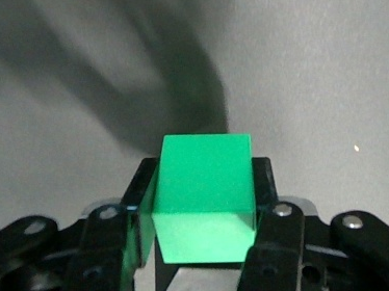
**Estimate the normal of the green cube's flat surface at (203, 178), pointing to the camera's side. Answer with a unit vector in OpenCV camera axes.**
[-0.07, -0.65, -0.76]

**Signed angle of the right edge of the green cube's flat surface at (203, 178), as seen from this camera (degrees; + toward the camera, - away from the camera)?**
4

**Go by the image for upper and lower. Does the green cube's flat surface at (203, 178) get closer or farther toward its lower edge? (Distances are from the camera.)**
closer

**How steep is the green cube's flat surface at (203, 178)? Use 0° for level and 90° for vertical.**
86°

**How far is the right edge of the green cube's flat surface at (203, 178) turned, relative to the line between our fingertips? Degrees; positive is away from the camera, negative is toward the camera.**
1

